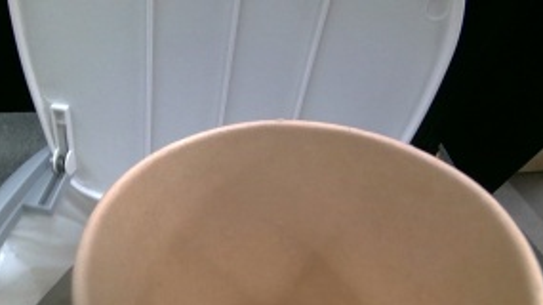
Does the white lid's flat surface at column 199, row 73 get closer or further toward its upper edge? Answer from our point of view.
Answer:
Closer
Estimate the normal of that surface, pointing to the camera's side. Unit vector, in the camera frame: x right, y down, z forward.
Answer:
x=-0.01, y=0.48, z=-0.88
